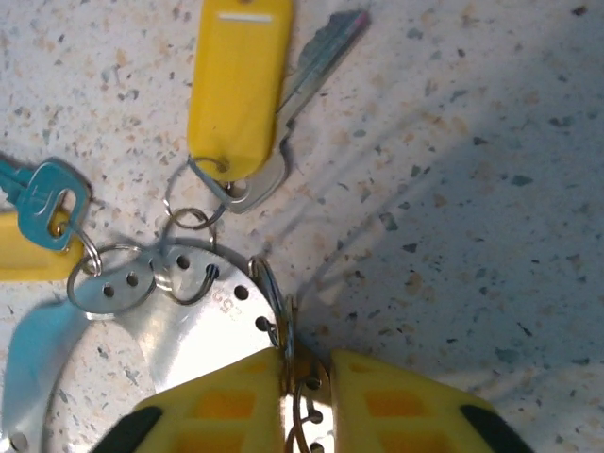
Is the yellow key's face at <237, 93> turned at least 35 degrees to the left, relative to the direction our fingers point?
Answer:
no
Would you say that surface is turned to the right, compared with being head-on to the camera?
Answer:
no
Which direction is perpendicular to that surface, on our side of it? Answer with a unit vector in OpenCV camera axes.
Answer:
(-0.28, 0.13, -0.95)
